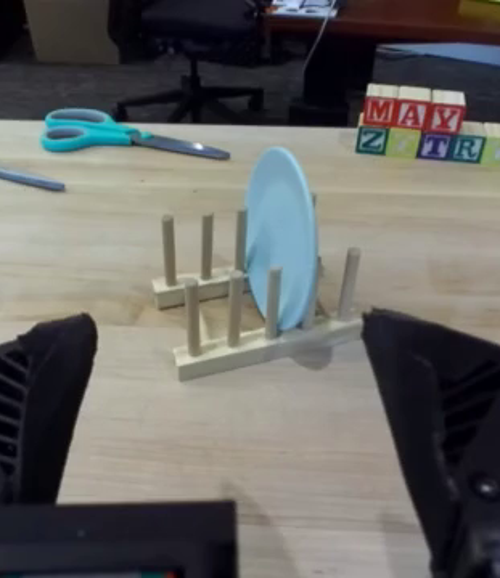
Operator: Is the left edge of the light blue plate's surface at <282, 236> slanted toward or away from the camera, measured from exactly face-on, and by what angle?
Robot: 69 deg away
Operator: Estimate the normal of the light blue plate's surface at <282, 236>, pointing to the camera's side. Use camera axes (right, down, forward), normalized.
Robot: (-0.95, 0.09, -0.30)
